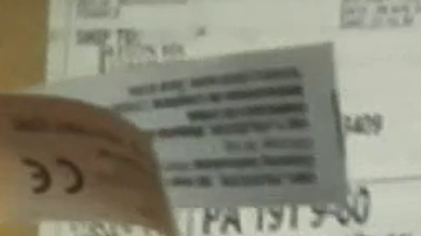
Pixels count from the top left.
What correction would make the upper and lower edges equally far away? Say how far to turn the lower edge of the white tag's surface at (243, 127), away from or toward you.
Turn it toward me by 9°
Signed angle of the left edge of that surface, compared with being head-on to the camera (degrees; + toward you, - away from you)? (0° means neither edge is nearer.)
37
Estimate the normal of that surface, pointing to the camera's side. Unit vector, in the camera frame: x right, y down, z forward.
x=0.58, y=0.11, z=-0.81
